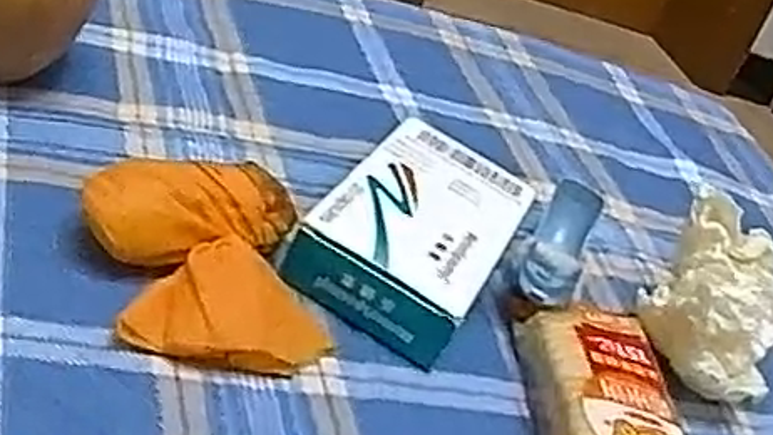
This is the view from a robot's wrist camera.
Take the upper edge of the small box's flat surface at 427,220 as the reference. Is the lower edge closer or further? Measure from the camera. Closer
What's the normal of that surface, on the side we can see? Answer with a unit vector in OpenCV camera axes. x=0.37, y=-0.77, z=-0.51
